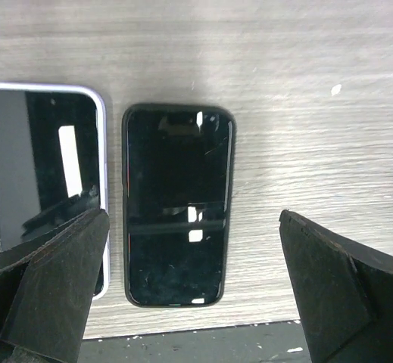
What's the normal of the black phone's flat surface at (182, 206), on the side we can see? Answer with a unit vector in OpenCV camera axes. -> [0.09, 0.24, -0.97]
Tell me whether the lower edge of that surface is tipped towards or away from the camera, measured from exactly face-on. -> away from the camera
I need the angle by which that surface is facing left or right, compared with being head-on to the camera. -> right by 2 deg
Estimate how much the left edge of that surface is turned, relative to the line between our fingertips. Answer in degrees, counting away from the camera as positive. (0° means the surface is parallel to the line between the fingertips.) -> -5
